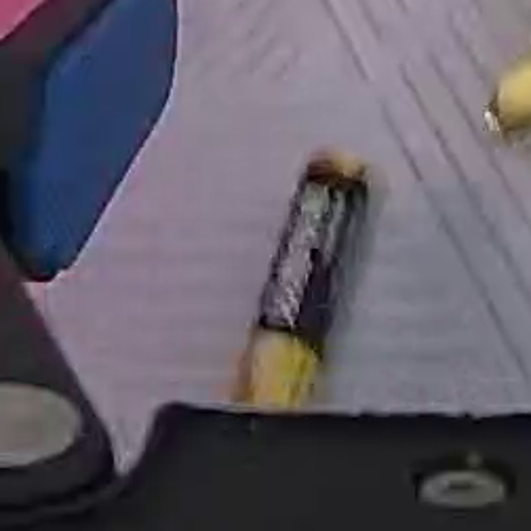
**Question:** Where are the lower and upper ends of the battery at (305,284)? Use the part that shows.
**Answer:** (269,413) and (342,155)

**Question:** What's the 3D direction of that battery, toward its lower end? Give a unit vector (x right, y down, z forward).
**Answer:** [-0.26, 0.88, -0.39]

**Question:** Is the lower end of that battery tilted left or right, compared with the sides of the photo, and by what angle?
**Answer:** left by 16°

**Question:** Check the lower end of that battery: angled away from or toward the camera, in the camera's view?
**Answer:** toward

